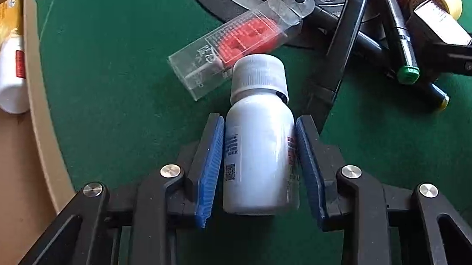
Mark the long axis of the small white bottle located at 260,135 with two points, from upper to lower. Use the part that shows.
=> 261,54 and 259,215
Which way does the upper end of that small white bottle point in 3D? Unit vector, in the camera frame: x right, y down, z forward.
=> (0.06, -0.90, 0.44)
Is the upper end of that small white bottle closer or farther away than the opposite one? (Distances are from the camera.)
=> Farther away.
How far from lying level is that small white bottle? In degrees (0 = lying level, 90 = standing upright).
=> 8 deg.
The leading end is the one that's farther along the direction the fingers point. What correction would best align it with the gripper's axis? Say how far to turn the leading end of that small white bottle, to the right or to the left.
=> Turn it 1 deg left.
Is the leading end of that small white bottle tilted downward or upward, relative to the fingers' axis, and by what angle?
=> 33 deg up.
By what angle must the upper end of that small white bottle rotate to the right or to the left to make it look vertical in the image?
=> Turn it 1 deg left.
